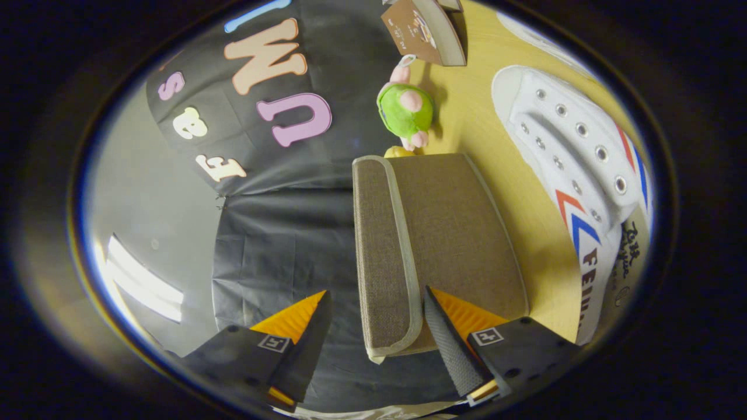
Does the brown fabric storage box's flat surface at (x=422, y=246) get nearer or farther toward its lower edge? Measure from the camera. Nearer
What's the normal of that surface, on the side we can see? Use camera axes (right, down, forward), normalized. (-0.01, -0.54, -0.84)
